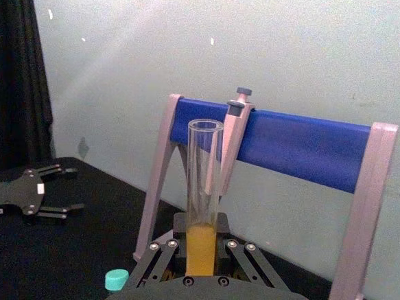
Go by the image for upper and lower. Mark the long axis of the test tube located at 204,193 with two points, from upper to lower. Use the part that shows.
208,119 and 199,276
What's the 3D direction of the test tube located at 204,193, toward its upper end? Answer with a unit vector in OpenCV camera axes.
[0.04, -0.92, -0.39]
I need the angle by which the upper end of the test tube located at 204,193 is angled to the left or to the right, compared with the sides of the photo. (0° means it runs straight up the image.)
3° right
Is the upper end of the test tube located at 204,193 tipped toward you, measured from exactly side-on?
yes
